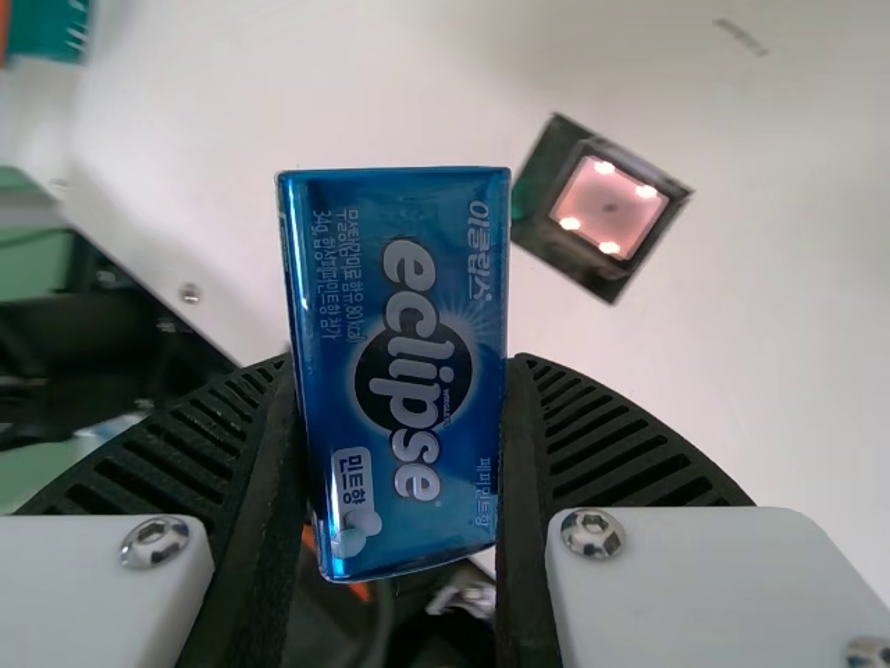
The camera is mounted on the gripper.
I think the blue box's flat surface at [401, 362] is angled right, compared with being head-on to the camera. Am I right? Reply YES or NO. YES
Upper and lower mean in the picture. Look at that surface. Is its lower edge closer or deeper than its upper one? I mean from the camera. deeper
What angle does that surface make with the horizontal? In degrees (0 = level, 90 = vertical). 37°
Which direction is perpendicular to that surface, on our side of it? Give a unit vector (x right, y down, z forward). [0.21, 0.22, -0.95]
